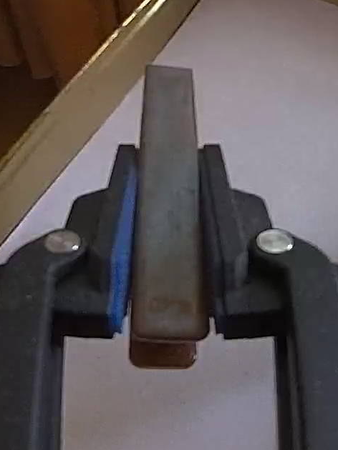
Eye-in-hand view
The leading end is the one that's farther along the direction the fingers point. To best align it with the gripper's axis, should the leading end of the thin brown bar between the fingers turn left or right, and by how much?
0°.

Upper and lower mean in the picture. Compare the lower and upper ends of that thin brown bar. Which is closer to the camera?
Lower.

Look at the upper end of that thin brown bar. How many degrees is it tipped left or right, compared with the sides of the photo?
Left by 1°.

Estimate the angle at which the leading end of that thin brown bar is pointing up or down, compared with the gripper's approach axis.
Up by 21°.

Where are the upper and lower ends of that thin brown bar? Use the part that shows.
(x=167, y=66) and (x=170, y=369)

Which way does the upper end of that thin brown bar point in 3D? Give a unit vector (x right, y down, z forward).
x=-0.01, y=-0.86, z=0.51

